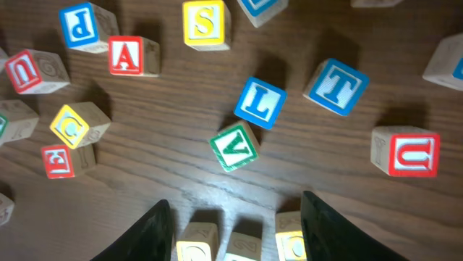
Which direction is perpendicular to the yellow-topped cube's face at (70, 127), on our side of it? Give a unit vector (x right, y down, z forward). x=-0.17, y=0.17, z=-0.97
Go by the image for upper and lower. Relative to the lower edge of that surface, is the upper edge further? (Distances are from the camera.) no
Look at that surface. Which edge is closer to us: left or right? the right edge
